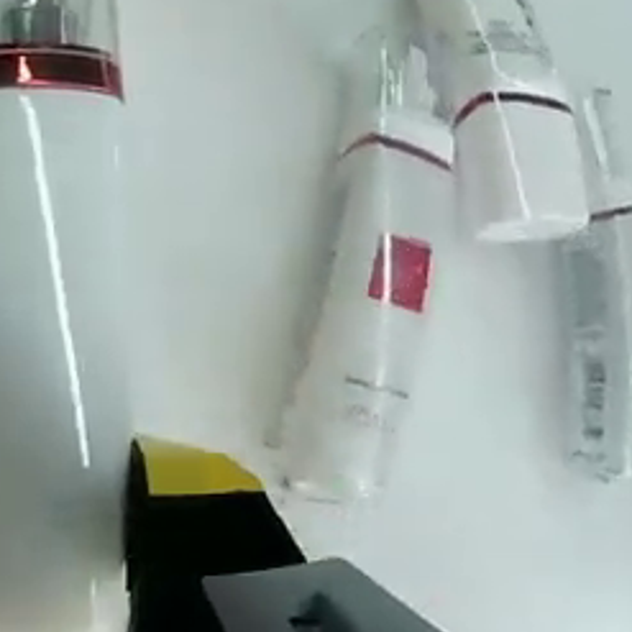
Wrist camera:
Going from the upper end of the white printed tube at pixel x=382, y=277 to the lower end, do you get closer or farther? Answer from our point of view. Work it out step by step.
Ends: lower x=323, y=500; upper x=399, y=48
Axis, upper to lower (right, down, forward): x=-0.21, y=0.97, z=-0.15
Result: Closer

